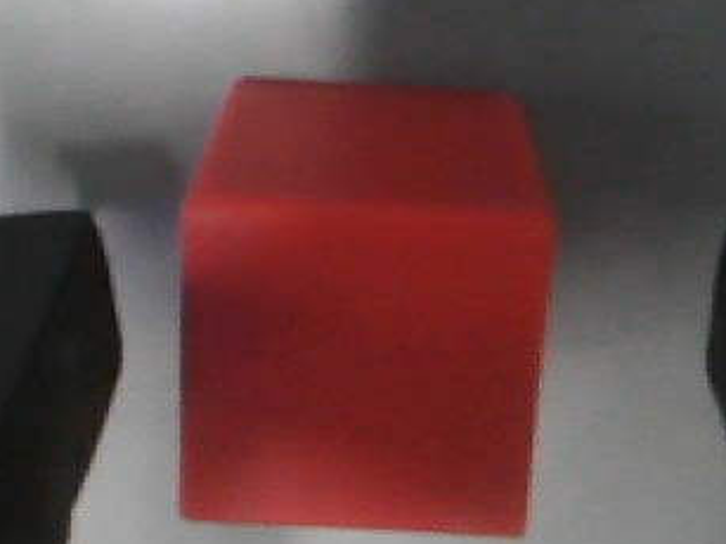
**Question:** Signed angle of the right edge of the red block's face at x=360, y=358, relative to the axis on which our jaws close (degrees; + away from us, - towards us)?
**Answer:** -4

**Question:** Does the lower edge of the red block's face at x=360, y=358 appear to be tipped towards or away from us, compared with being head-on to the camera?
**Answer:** away from us

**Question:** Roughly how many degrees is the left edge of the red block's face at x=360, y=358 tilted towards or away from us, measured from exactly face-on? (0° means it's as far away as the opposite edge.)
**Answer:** away from us by 6 degrees

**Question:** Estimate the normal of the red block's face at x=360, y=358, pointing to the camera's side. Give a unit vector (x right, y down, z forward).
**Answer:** x=-0.09, y=0.44, z=-0.89

